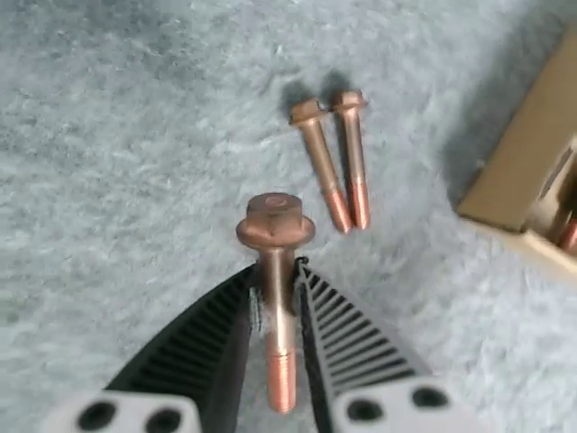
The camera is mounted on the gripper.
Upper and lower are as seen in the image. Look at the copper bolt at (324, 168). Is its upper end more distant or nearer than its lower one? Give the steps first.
Ends: upper (301, 102); lower (347, 232)
Axis, lower to upper (right, down, forward): [-0.35, -0.88, -0.33]
Result: nearer
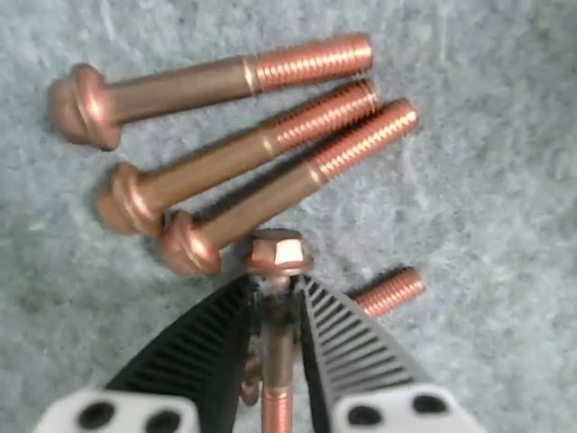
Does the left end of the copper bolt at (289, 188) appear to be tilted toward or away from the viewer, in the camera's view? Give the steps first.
Ends: left (168, 265); right (413, 108)
Axis, right to left (right, down, forward): [-0.83, 0.52, 0.18]
Result: away
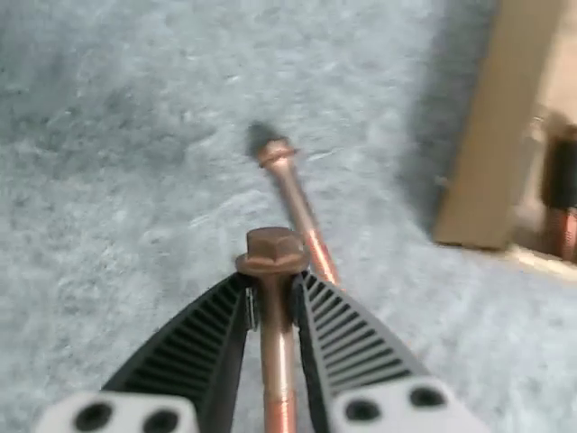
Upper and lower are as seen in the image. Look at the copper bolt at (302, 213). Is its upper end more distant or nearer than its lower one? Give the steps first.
Ends: upper (270, 140); lower (333, 286)
Axis, lower to upper (right, down, forward): [-0.39, -0.91, -0.16]
Result: nearer
